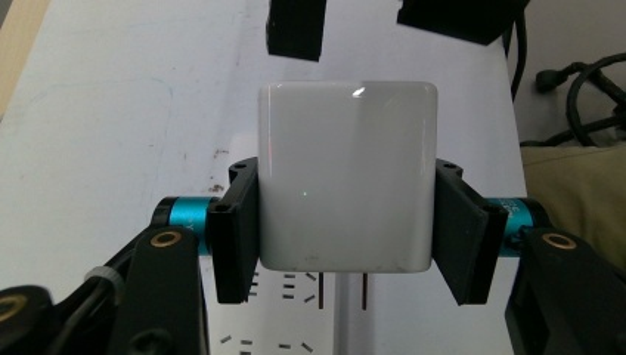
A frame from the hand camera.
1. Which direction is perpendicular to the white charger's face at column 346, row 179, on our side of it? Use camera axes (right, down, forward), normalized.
(-0.07, 0.09, -0.99)
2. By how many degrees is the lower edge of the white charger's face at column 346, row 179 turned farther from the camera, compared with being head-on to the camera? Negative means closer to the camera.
5
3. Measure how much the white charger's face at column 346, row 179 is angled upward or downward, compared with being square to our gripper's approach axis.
upward by 13 degrees
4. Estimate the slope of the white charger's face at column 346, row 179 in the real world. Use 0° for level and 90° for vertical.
24 degrees
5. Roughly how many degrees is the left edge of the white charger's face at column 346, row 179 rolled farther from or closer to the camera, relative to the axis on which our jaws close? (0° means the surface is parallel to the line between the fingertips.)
farther from the camera by 4 degrees
